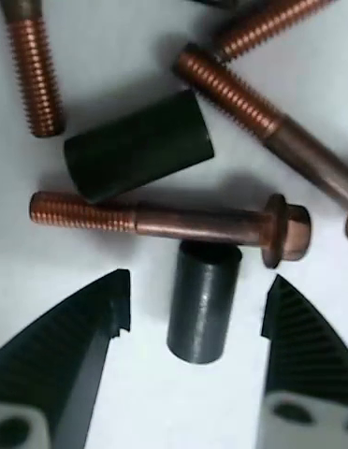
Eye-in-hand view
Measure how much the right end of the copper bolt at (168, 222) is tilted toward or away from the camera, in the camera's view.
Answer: 1° toward the camera
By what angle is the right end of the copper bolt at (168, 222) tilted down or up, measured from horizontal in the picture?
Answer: 5° down
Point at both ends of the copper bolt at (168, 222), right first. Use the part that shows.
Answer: (311, 235) and (28, 208)
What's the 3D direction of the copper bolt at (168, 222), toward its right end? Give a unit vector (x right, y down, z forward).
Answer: x=1.00, y=0.10, z=0.00
